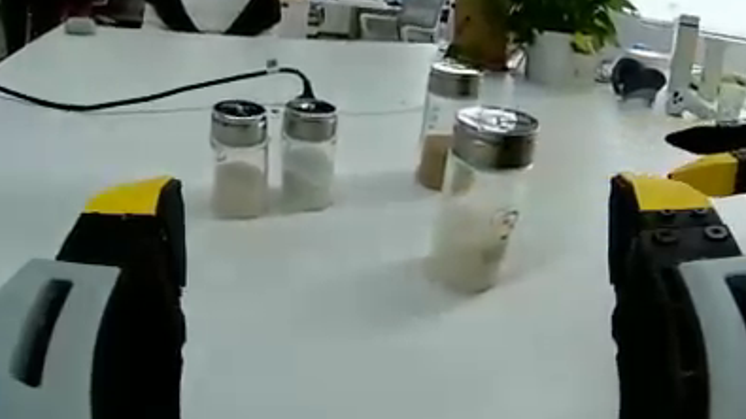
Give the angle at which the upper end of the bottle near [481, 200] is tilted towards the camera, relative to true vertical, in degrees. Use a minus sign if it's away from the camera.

-1

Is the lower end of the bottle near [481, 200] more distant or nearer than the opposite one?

More distant

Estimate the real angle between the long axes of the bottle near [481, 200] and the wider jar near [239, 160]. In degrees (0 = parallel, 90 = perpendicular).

1 deg

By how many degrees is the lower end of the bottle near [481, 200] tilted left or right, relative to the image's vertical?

13 deg left

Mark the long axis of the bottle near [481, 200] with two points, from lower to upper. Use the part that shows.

[457, 290] and [500, 108]

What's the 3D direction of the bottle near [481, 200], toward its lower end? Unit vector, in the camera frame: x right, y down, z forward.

x=-0.11, y=0.85, z=0.52

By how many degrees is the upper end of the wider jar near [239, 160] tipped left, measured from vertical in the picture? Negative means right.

1

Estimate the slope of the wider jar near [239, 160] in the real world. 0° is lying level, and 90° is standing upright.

90 deg

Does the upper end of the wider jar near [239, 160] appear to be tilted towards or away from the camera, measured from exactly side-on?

Towards

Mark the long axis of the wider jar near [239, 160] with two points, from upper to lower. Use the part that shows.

[240, 101] and [242, 218]

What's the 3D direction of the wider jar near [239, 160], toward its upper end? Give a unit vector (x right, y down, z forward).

x=0.10, y=-0.84, z=-0.53

